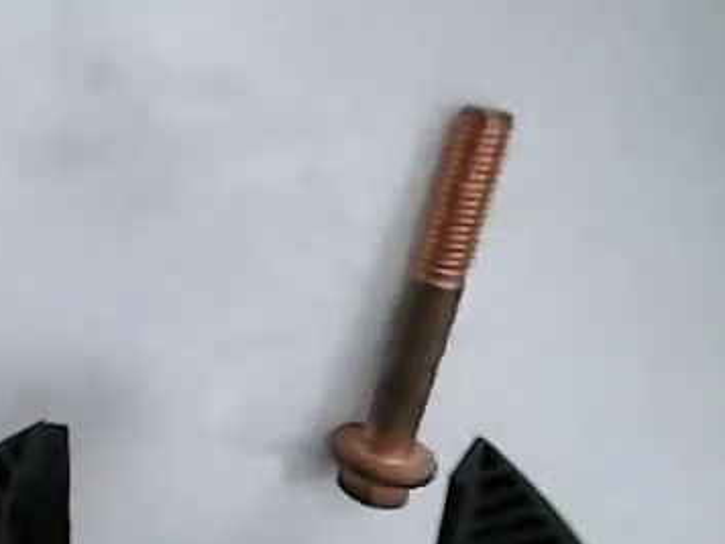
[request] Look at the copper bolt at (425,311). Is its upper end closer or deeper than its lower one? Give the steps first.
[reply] Ends: upper (484,107); lower (370,506)
Axis, lower to upper (right, down, forward): (0.22, -0.93, -0.30)
Result: Closer.
